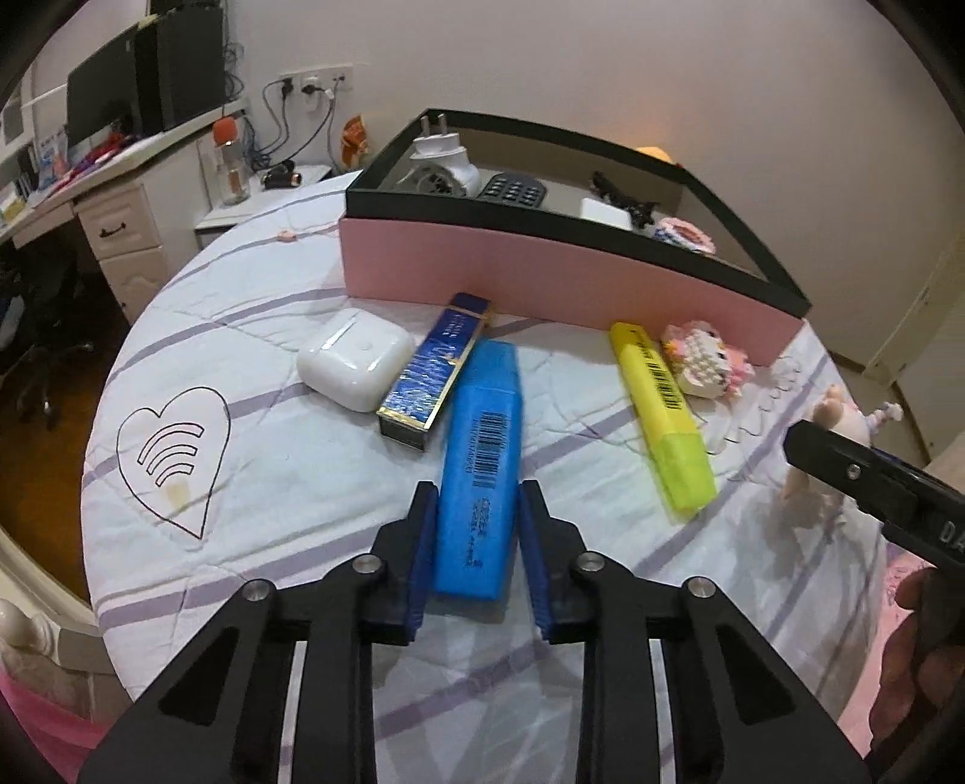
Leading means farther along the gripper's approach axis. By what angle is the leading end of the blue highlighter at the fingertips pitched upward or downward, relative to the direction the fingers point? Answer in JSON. {"direction": "up", "degrees": 39}
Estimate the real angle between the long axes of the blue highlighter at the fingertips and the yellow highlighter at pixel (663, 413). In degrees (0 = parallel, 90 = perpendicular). 11°
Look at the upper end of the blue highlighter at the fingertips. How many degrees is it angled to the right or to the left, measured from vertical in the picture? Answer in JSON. {"direction": "right", "degrees": 6}
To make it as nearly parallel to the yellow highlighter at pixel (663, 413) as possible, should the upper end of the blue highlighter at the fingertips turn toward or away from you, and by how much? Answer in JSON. {"turn": "away", "degrees": 1}
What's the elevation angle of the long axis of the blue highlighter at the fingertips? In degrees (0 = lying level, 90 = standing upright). 1°
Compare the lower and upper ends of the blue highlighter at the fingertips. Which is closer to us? lower
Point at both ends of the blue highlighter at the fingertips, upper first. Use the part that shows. (493, 340) and (466, 597)
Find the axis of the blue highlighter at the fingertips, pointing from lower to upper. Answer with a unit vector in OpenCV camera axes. x=0.09, y=-0.80, z=0.59
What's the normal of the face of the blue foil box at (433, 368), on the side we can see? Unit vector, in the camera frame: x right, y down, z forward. x=0.18, y=-0.58, z=-0.80
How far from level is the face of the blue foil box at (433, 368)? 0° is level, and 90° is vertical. 2°
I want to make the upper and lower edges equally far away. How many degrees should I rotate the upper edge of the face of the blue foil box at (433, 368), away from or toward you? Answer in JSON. {"turn": "toward", "degrees": 39}
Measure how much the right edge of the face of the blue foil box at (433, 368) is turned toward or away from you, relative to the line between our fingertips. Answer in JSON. {"direction": "away", "degrees": 8}
